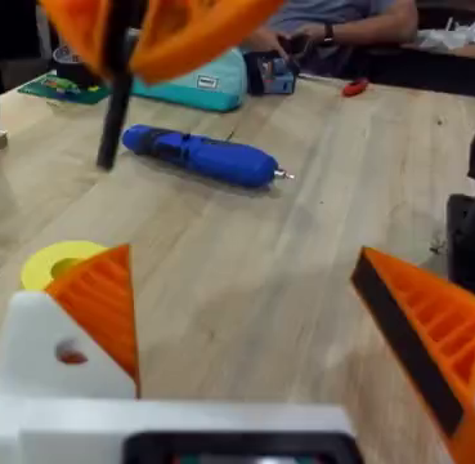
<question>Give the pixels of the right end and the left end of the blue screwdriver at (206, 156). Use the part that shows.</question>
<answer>(292, 179) and (123, 134)</answer>
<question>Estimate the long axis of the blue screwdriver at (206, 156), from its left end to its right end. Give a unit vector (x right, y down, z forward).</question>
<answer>(0.90, 0.32, -0.32)</answer>
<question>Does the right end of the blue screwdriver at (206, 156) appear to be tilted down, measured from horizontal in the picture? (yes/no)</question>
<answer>yes</answer>
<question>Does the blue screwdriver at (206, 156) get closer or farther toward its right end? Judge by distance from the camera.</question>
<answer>closer</answer>
